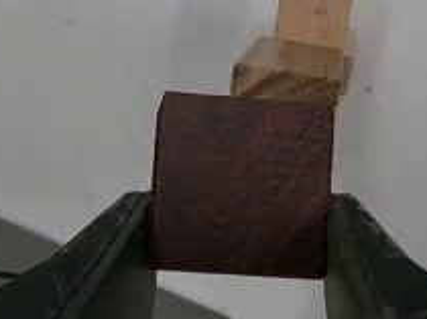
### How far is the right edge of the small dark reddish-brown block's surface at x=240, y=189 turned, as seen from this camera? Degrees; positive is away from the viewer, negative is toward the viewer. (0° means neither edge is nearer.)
0

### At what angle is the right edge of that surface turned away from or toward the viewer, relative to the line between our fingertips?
2° away

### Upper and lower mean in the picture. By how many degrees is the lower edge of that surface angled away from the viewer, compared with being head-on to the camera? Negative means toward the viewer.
2

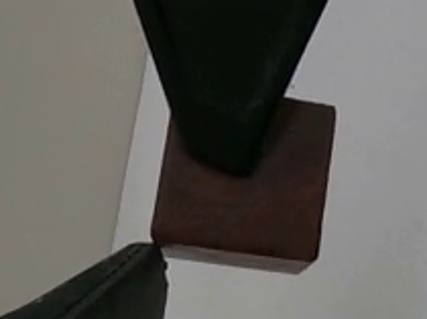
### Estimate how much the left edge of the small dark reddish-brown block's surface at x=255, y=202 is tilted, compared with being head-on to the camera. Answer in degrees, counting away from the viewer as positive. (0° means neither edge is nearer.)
-4

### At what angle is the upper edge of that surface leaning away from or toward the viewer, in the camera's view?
5° away

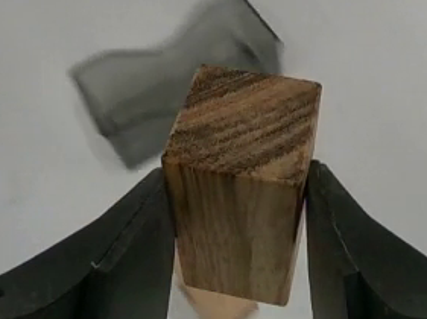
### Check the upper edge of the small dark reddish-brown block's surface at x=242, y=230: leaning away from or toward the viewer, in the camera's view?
Toward

